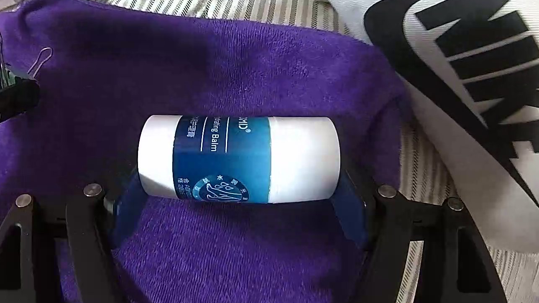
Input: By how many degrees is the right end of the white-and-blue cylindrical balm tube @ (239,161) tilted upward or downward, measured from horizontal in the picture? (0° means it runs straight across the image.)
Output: 2° downward
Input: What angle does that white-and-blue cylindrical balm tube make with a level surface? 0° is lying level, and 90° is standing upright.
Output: 0°
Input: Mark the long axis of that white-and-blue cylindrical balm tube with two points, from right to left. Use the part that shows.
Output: (340,159) and (138,153)
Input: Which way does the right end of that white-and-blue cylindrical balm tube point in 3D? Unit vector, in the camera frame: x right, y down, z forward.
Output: x=1.00, y=0.01, z=0.06
